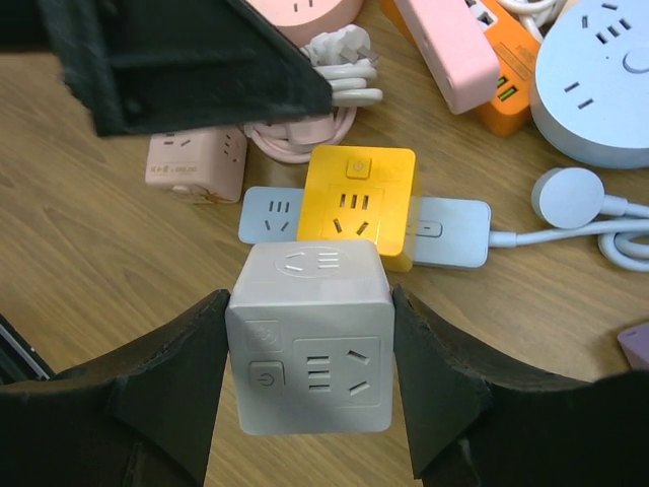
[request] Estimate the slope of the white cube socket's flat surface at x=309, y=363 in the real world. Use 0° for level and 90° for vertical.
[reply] 30°
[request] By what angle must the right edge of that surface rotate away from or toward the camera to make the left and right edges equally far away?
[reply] turn it 3° away from the camera
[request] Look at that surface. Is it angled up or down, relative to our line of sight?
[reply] down
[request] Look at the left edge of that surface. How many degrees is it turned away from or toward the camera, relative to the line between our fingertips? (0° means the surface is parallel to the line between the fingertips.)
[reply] 0°
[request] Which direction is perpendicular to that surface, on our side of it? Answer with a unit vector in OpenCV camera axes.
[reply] (-0.01, 0.28, -0.96)
